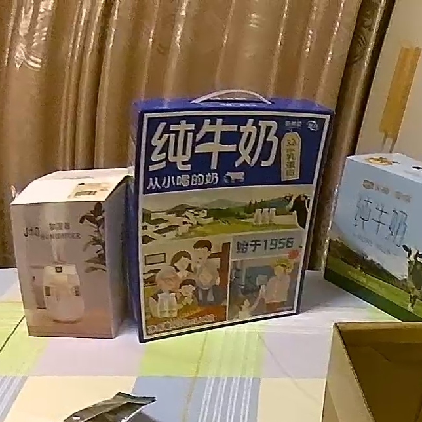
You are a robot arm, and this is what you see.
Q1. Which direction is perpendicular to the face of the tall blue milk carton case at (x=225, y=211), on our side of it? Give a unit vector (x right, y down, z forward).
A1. (0.24, 0.31, -0.92)

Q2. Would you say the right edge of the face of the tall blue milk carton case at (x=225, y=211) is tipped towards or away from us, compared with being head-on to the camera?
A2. Away from us

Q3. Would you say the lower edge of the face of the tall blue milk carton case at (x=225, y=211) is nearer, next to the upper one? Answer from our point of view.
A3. No

